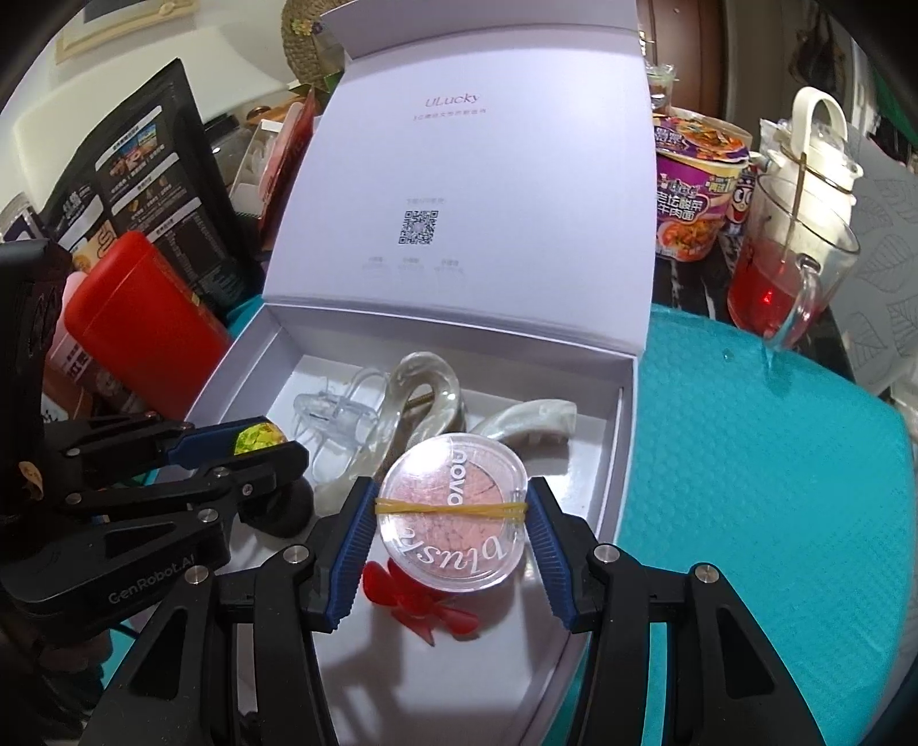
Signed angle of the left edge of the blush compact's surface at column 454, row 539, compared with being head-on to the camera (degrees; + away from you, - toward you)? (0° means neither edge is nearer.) 1
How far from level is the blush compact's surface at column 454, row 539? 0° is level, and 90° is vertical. 10°.
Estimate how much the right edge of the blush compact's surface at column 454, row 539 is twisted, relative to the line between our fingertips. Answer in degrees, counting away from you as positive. -2
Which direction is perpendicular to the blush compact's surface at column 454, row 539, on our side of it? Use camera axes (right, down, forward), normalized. [-0.01, -0.55, -0.84]
